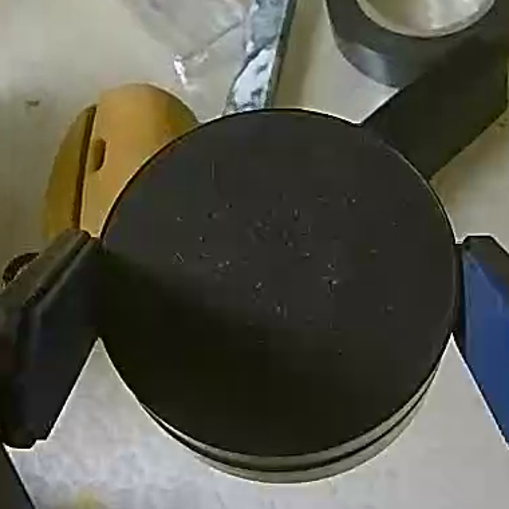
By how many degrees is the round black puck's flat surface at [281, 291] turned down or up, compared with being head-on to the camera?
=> up by 17 degrees
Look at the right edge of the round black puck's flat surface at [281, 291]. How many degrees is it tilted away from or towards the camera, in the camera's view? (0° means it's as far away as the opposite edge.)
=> towards by 5 degrees
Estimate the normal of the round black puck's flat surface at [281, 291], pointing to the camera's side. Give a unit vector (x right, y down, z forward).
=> x=-0.11, y=-0.33, z=-0.94
